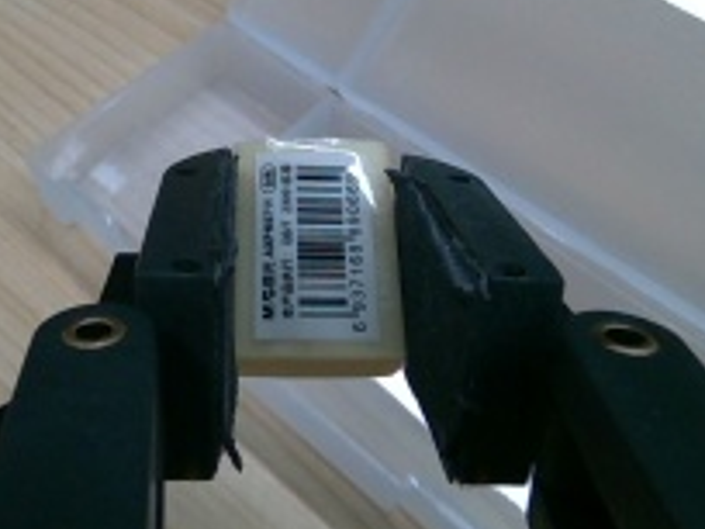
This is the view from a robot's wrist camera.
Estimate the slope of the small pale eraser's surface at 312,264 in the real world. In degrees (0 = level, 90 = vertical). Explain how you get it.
Normal (right, down, forward): (0.17, -0.41, -0.89)
Up: (0.13, -0.51, -0.85)
Result: 7°
